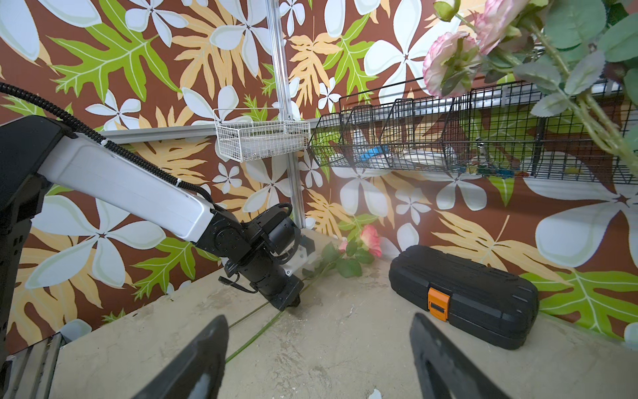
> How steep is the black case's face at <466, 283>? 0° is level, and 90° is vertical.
0°
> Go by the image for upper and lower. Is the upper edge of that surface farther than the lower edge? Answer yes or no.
Yes
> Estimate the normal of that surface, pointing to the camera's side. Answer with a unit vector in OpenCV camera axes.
x=-0.10, y=-0.95, z=-0.28
